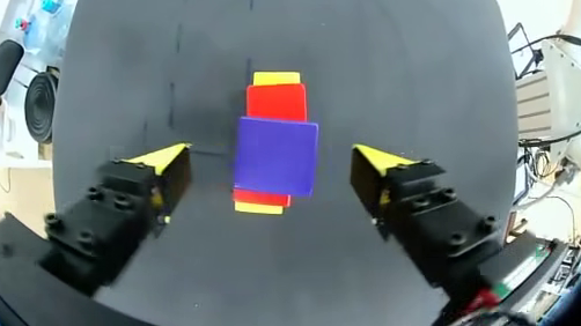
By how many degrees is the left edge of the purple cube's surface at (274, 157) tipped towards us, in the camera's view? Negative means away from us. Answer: -7
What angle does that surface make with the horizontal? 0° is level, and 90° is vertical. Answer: 9 deg
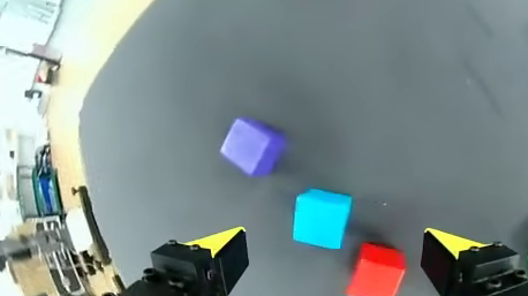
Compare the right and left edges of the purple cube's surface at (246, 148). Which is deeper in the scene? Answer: left
